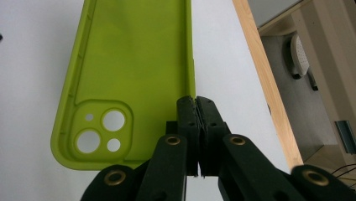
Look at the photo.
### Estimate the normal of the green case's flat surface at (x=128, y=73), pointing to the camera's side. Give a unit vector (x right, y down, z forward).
x=0.14, y=-0.29, z=-0.95

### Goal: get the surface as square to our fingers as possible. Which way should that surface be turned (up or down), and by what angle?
turn it down by 35 degrees

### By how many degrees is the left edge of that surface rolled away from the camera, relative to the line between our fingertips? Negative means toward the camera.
-8

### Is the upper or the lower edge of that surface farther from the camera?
the upper edge

